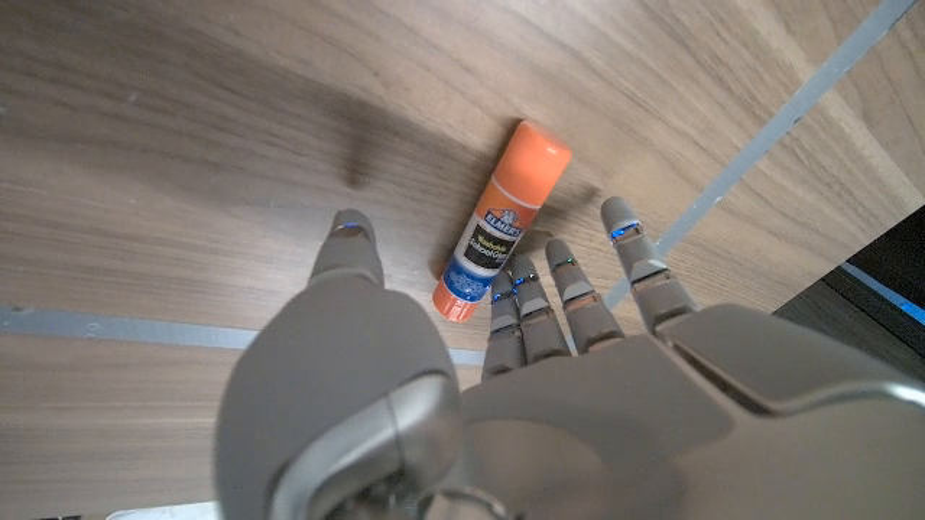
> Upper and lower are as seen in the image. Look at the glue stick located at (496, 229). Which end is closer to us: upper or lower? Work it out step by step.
Ends: lower (446, 316); upper (550, 134)
Axis, upper to lower (right, down, forward): (-0.43, 0.74, 0.52)
Result: the upper end
